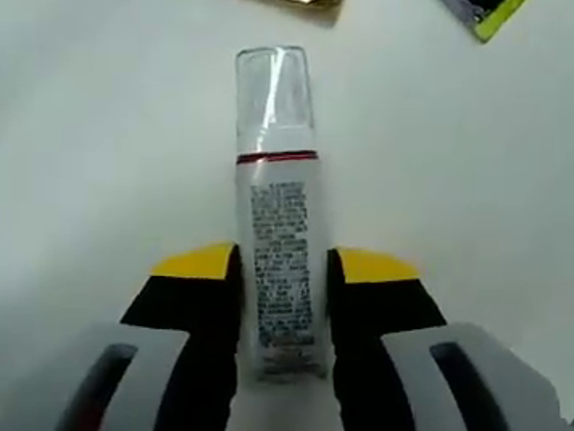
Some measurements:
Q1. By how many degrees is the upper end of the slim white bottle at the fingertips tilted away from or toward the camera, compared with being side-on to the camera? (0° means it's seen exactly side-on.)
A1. Away from the camera by 6°

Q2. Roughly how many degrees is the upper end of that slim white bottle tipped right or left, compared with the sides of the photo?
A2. Left by 4°

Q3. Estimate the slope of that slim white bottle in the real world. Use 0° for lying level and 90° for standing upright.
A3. 4°

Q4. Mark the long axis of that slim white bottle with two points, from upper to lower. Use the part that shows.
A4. (269, 48) and (290, 380)

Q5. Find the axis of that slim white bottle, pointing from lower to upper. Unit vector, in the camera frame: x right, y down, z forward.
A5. (-0.07, -0.99, 0.08)

